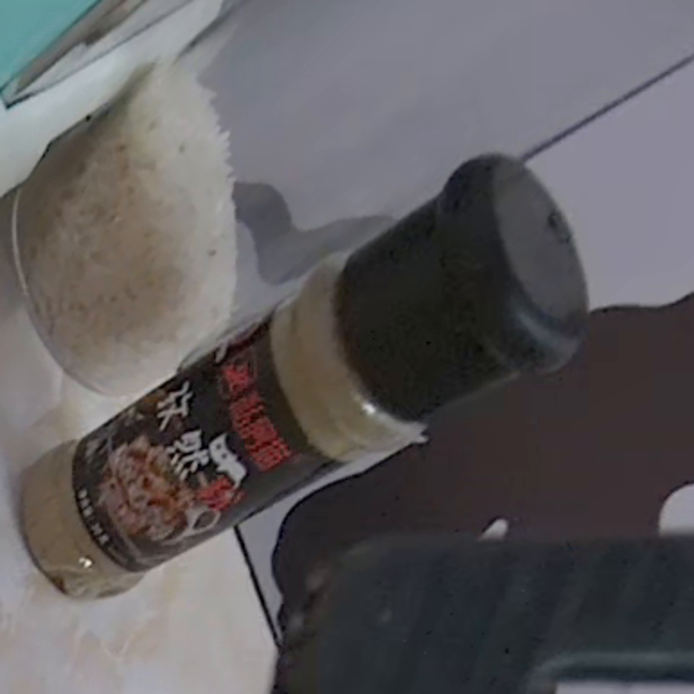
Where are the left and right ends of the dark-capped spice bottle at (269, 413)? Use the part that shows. (32, 556) and (570, 231)
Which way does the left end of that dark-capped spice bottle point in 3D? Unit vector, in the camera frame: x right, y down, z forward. x=-0.83, y=0.44, z=0.34
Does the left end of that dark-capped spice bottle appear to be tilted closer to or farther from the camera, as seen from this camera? Farther from the camera
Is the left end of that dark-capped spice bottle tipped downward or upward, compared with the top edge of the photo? Downward
